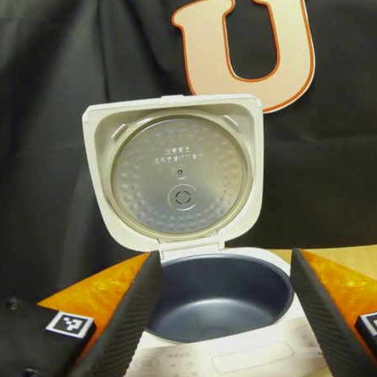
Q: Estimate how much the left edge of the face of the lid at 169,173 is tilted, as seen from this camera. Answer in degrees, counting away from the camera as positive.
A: -7
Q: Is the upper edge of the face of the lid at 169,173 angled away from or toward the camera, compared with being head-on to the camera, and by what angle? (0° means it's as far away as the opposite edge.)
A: 18 degrees toward.
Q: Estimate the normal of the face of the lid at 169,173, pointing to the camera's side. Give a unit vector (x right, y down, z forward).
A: [0.19, 0.37, -0.91]
